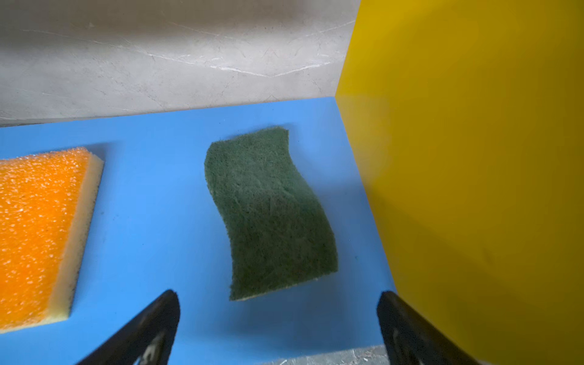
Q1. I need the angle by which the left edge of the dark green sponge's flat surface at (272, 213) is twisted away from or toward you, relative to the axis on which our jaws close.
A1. 0°

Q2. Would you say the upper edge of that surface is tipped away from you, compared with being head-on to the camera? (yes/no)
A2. yes

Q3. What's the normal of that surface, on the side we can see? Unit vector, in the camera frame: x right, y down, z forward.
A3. [0.06, -0.44, -0.90]

